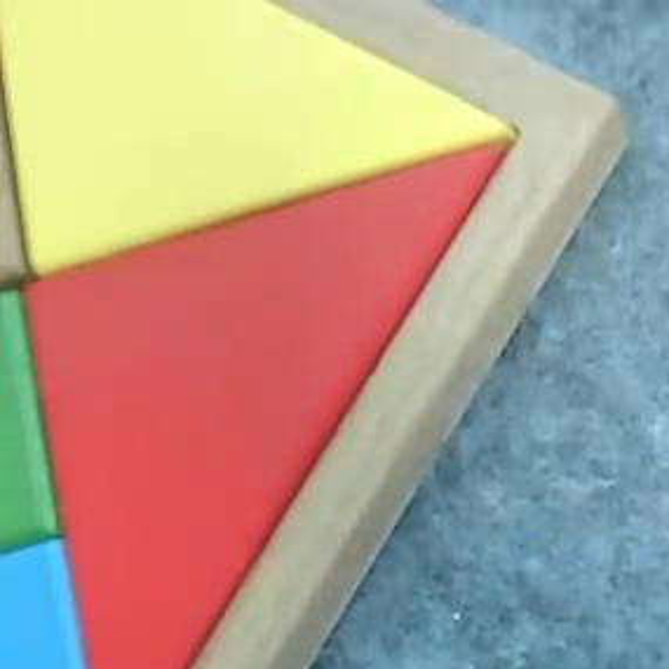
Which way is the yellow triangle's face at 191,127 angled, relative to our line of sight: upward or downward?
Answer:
upward
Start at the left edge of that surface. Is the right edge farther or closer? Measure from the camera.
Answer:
closer
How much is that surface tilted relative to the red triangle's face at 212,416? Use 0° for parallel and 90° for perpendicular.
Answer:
1°
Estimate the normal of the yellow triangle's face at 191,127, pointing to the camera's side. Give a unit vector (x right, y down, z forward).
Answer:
[-0.42, -0.32, -0.85]
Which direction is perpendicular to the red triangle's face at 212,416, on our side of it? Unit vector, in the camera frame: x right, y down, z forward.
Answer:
[-0.41, -0.32, -0.86]
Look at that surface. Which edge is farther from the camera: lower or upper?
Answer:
the upper edge
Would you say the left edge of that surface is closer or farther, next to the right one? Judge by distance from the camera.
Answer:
farther
